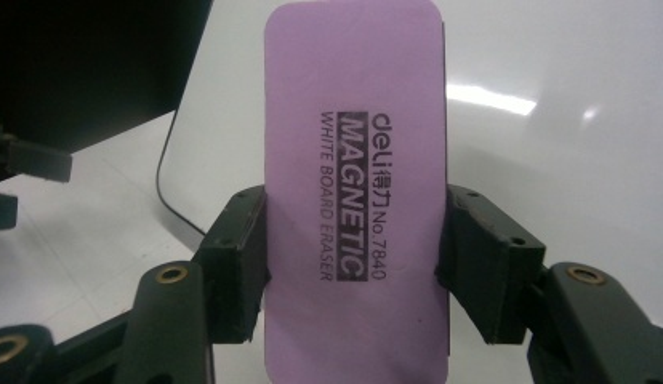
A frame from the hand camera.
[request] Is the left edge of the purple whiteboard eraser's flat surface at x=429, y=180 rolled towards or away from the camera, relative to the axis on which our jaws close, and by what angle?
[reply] 6 degrees away
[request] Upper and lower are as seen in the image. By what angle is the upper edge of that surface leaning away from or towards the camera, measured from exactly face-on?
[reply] 1 degree towards
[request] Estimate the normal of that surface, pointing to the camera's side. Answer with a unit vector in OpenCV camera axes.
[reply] x=-0.07, y=0.06, z=-1.00
